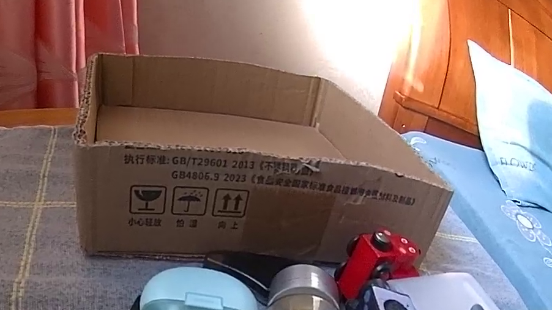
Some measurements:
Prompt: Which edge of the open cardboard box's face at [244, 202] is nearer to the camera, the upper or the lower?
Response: Upper.

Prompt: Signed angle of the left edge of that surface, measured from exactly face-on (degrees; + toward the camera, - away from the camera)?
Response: 16

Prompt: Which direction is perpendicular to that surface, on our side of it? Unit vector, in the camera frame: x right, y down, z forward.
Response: (0.30, 0.45, -0.84)

